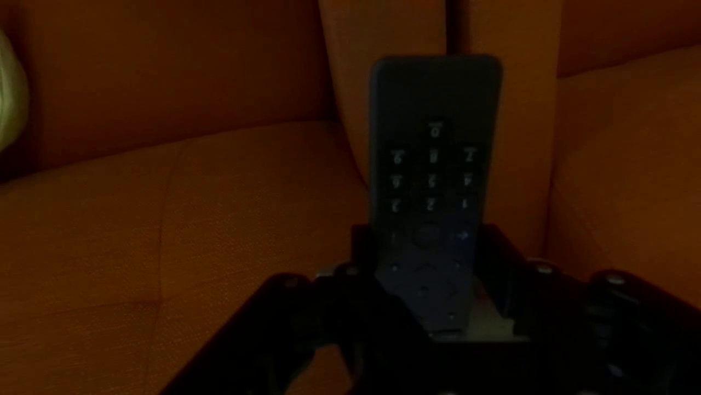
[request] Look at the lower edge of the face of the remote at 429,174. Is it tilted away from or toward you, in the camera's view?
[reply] away
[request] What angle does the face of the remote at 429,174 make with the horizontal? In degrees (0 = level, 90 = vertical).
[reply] 10°
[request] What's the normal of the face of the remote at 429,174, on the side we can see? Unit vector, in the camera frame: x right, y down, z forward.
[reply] (0.00, 0.36, -0.93)
